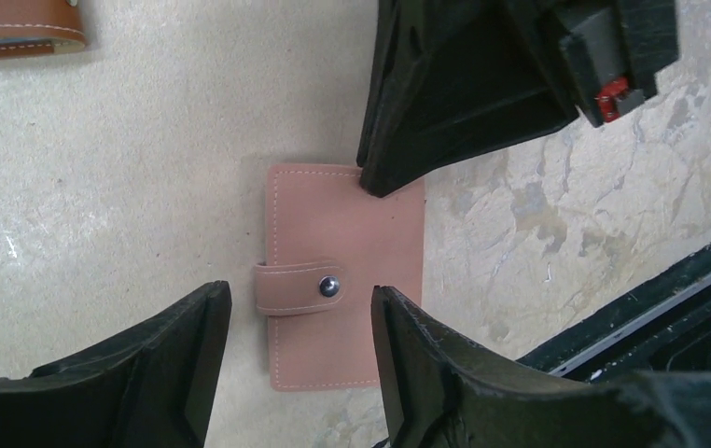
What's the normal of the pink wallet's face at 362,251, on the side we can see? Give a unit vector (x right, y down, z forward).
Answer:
x=0.36, y=0.12, z=-0.93
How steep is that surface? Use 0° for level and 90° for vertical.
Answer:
1°
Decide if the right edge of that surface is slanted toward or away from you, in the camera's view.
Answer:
away from me
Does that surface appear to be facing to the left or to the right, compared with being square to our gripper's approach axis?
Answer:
to the right
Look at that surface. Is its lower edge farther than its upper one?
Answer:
yes
